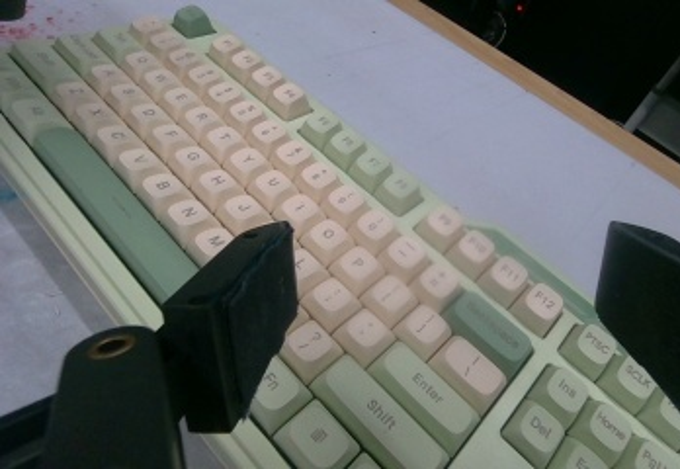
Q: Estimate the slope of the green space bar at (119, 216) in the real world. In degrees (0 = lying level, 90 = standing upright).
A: 0 degrees.
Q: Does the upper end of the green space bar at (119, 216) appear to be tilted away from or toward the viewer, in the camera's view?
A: Away.
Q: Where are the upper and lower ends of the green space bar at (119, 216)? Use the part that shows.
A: (45, 130) and (181, 289)
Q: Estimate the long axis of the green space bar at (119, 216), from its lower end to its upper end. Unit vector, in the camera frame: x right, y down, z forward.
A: (-0.67, -0.62, 0.41)
